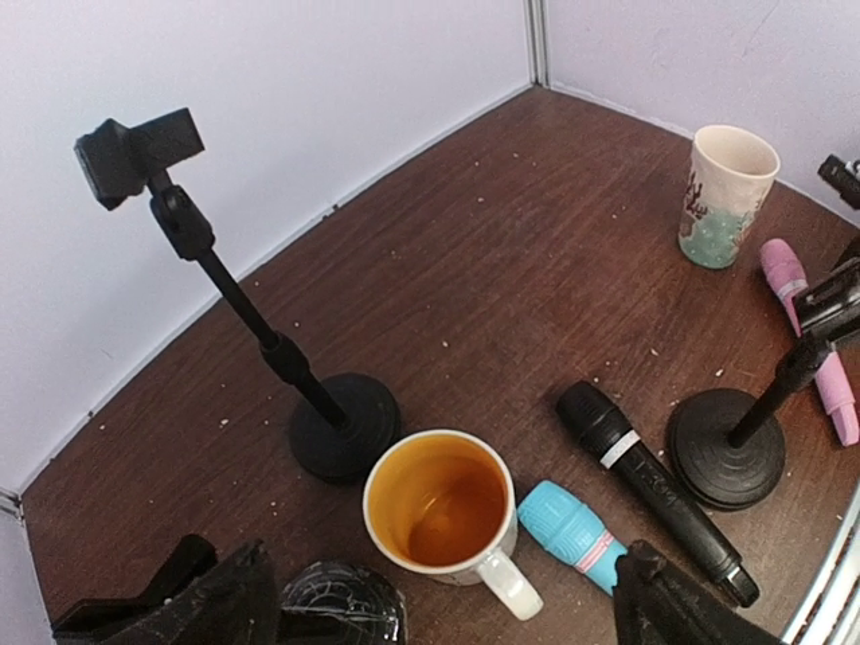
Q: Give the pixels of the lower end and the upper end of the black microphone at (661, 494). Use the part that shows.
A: (754, 601) and (566, 390)
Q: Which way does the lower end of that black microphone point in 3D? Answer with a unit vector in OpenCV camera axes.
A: [0.56, 0.65, -0.52]
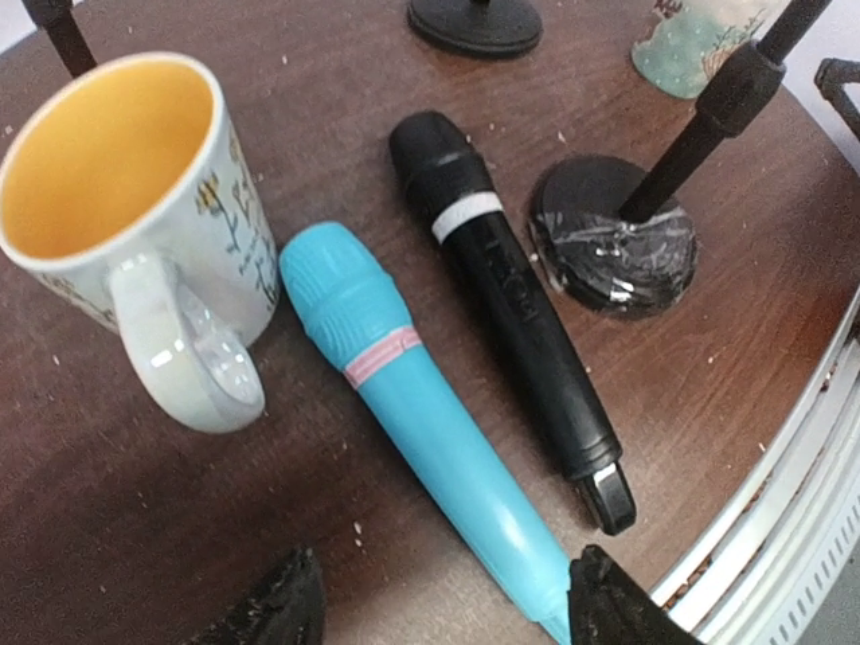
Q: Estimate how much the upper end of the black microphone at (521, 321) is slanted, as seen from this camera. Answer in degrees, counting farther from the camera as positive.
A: 8
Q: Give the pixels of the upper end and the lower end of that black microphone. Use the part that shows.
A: (408, 118) and (621, 531)
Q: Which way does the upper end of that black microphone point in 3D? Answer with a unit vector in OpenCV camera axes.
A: [-0.43, -0.88, 0.19]
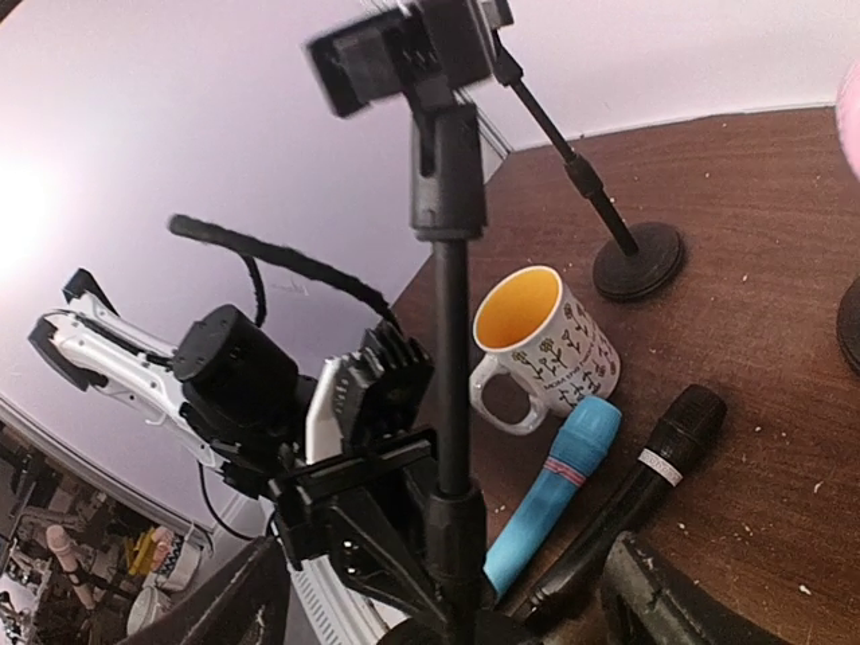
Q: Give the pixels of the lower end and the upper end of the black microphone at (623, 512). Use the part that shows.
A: (522, 624) and (709, 389)
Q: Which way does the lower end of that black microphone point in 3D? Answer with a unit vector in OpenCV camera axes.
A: [-0.60, 0.80, 0.00]
